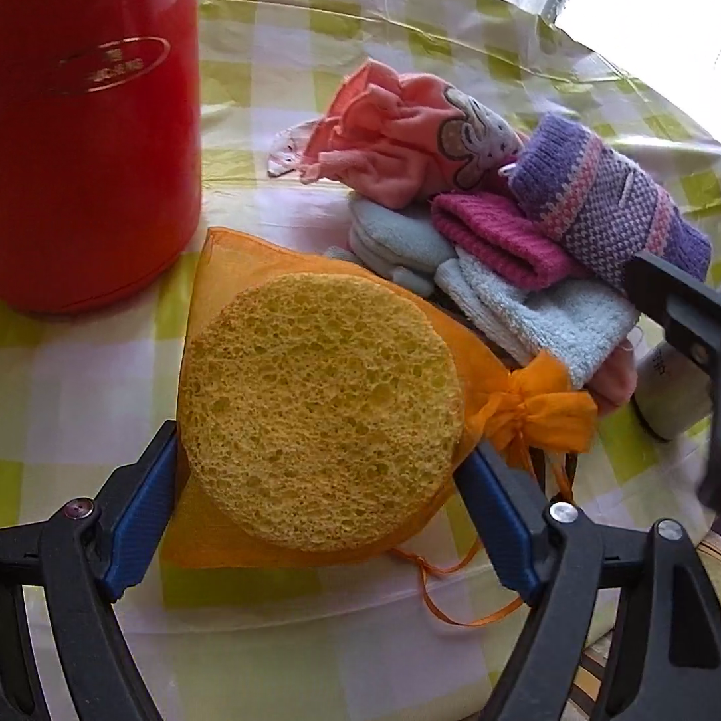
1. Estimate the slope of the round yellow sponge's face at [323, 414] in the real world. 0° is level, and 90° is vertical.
21 deg.
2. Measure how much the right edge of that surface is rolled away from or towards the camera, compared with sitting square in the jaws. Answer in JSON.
{"direction": "away", "degrees": 1}
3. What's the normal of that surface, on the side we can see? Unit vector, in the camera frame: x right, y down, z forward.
(0.13, -0.22, -0.97)
